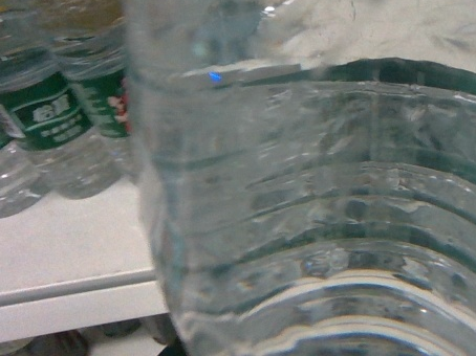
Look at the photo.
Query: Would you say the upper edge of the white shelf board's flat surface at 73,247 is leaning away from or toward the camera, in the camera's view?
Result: Away from the camera.
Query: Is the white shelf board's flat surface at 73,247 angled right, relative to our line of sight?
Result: No.
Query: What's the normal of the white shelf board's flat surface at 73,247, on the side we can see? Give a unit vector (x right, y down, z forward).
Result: x=-0.27, y=-0.70, z=-0.66
